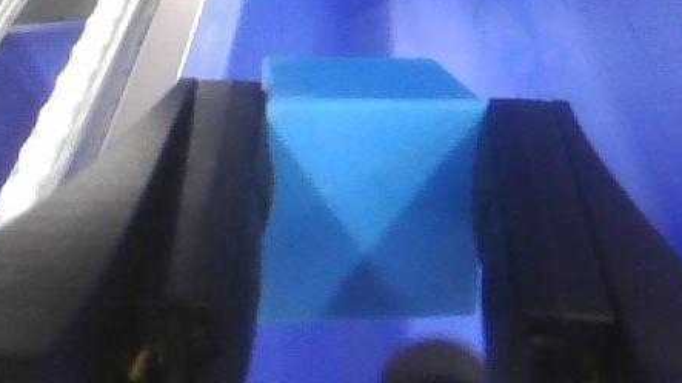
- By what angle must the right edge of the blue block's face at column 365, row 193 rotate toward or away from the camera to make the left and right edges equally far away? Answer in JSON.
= {"turn": "toward", "degrees": 3}
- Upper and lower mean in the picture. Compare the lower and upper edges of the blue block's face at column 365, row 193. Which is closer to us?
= Upper.
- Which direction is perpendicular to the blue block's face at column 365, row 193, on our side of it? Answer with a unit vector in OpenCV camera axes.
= [0.01, 0.48, -0.87]
